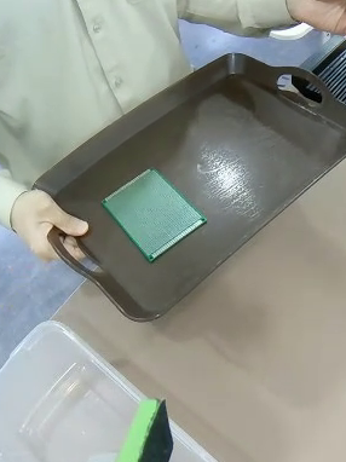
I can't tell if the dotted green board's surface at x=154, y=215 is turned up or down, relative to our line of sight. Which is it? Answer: up
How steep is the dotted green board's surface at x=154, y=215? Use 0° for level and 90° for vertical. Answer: 1 degree
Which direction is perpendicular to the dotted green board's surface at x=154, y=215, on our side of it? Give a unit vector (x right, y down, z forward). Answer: (-0.23, -0.53, -0.82)
